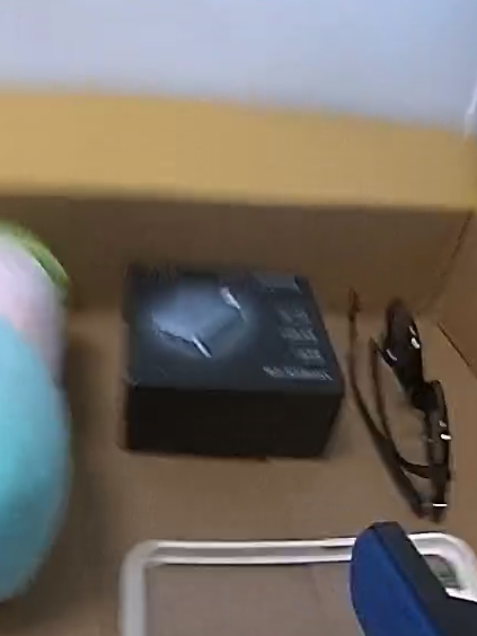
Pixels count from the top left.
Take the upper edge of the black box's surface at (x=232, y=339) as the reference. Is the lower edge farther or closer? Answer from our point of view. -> Closer.
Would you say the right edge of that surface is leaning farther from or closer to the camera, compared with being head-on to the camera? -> Farther from the camera.
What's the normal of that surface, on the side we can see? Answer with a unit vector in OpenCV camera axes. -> (0.18, -0.80, -0.58)
